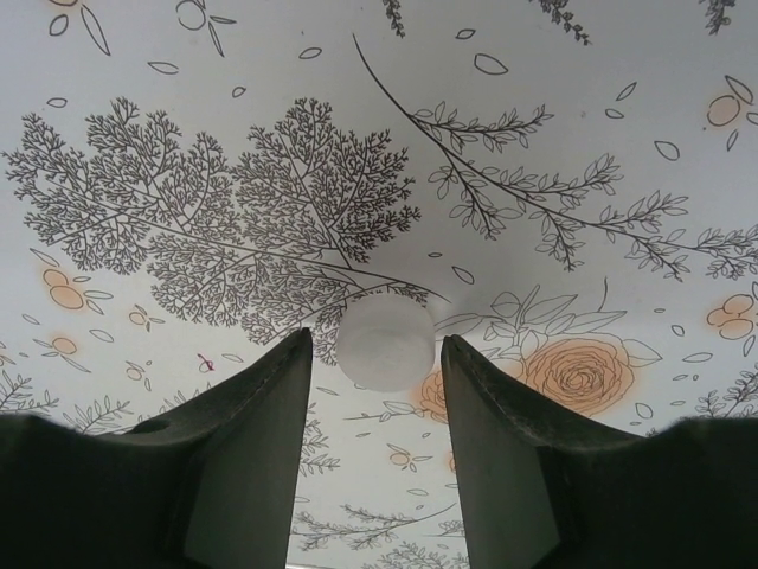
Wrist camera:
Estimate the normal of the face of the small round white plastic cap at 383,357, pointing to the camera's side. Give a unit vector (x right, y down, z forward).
[-0.03, 0.38, -0.92]
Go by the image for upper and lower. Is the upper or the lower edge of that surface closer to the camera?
upper
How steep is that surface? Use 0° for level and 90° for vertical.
10 deg
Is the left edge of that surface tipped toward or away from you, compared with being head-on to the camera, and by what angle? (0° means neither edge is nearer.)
1 deg away
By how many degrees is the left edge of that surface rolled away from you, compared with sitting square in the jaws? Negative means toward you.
1
